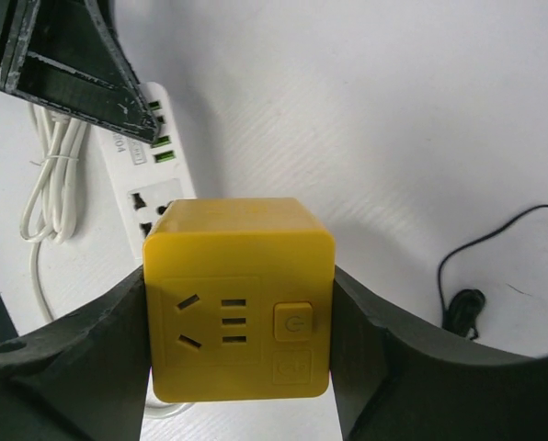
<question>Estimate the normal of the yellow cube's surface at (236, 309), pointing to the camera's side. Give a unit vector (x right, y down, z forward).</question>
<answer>(0.11, 0.16, -0.98)</answer>
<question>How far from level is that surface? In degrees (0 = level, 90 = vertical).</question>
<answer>30°</answer>
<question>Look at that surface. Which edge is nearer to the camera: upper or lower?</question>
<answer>the upper edge</answer>
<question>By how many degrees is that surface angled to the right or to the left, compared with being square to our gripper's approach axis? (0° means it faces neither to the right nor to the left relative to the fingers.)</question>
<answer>3° to the right</answer>
